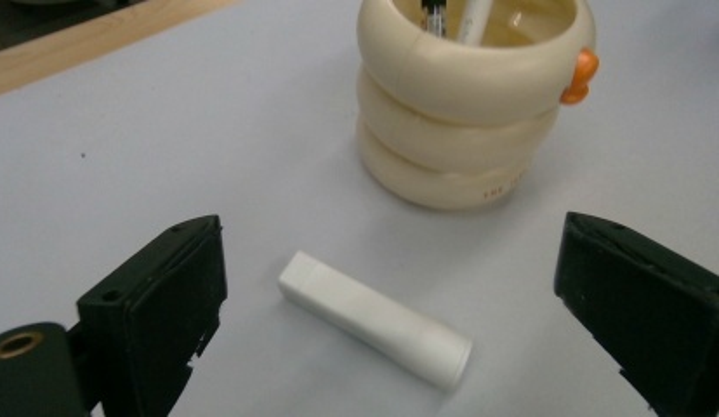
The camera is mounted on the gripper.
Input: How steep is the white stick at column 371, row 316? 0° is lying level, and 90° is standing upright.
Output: 1°.
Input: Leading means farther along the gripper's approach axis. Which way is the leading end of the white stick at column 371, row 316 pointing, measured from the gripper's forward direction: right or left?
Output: Left.
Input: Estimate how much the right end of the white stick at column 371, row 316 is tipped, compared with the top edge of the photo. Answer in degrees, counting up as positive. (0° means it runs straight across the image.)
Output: -30
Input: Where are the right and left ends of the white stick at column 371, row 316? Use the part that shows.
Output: column 465, row 371 and column 284, row 266
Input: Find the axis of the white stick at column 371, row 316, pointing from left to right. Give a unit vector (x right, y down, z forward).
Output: (0.87, 0.44, -0.24)
